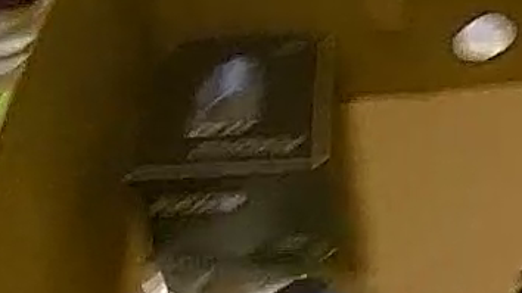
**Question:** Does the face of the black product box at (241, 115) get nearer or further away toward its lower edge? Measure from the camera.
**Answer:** Nearer

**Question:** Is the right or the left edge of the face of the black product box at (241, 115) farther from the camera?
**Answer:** Left

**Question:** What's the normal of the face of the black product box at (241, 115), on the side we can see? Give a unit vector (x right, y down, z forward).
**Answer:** [-0.10, -0.84, -0.53]

